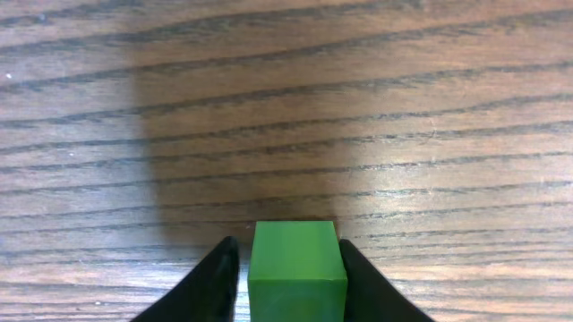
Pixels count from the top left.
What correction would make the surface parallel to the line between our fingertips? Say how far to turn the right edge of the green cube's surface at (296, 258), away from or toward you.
turn it 1 degree toward me
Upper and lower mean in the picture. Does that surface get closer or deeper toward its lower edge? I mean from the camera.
closer
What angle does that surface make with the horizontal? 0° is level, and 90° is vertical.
86 degrees
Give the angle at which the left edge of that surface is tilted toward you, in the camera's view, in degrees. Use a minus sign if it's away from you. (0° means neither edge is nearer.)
4
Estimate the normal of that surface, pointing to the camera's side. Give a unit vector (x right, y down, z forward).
(0.03, -0.90, -0.44)
